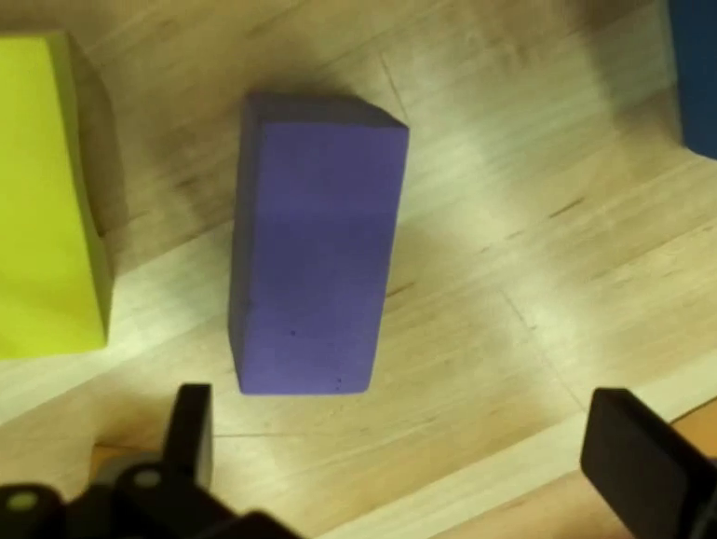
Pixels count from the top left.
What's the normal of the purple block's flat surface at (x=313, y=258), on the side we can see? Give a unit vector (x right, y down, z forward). [0.26, 0.38, -0.89]
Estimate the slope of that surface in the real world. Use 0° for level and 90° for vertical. 1 degree
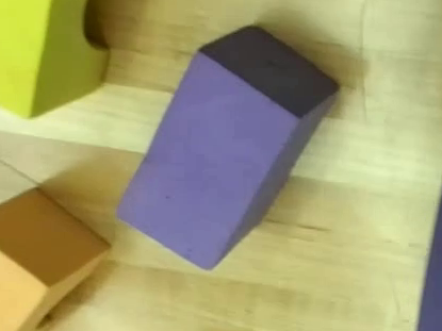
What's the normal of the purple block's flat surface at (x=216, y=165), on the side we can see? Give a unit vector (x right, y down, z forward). [-0.45, 0.39, -0.81]
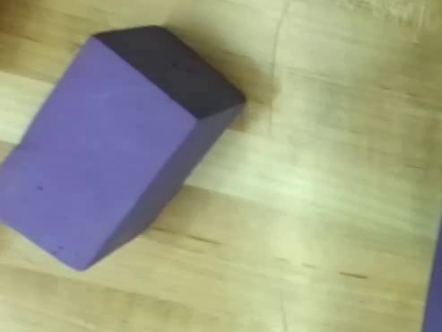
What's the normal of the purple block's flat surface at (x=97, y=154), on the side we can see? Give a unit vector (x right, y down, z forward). [-0.42, 0.28, -0.86]
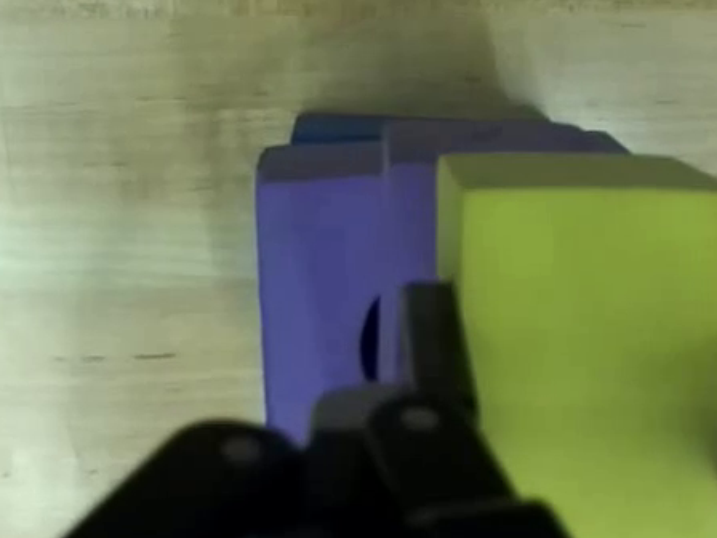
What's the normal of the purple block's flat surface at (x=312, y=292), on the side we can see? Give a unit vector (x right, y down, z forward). [-0.06, 0.25, -0.97]
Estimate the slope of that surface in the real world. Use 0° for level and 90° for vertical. 4 degrees
